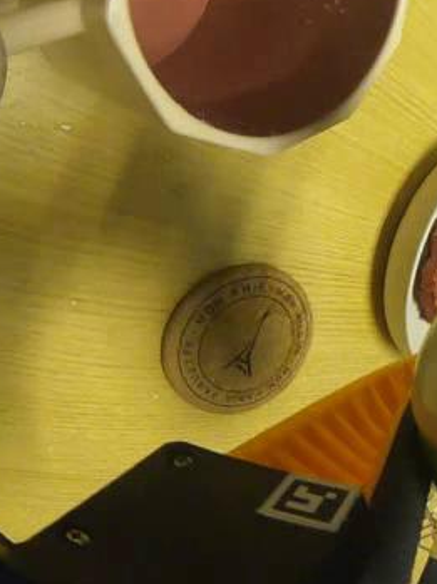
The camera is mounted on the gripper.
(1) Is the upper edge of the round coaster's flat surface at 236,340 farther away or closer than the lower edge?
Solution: Closer.
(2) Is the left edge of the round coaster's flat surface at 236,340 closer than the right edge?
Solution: Yep.
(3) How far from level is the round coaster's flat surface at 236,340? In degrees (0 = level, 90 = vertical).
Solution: 1°.
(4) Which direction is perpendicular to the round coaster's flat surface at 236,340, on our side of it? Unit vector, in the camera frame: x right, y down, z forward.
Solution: (0.53, 0.33, -0.78)
